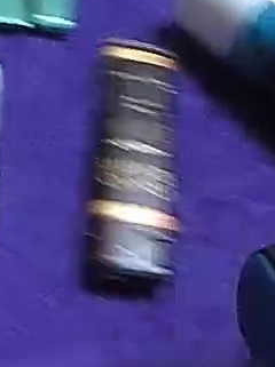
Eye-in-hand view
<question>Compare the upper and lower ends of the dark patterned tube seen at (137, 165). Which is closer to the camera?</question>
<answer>Lower.</answer>
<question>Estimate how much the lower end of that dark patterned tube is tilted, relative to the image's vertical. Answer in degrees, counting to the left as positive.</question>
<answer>4</answer>
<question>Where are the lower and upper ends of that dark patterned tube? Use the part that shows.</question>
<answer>(125, 288) and (144, 41)</answer>
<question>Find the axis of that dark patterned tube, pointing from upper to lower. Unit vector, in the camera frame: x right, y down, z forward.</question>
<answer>(-0.06, 0.86, -0.51)</answer>
